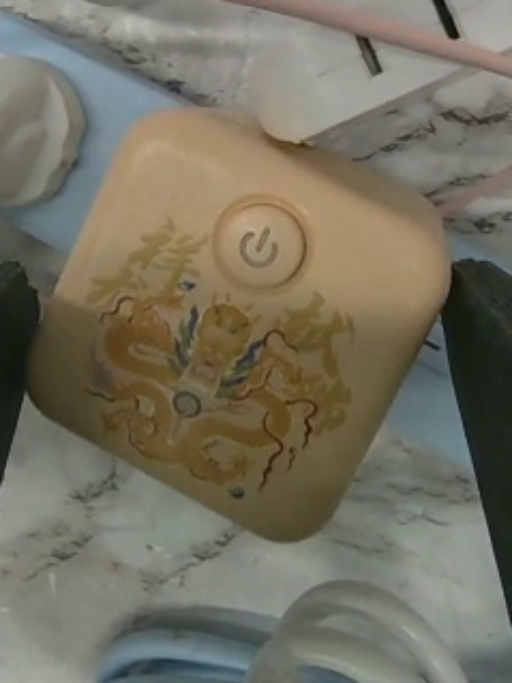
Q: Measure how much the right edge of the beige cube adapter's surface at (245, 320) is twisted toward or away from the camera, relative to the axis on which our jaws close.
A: 9 degrees toward
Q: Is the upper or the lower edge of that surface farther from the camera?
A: lower
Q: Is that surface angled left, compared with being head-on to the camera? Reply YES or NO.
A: YES
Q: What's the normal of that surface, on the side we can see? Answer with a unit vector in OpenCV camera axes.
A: (-0.18, 0.28, -0.94)
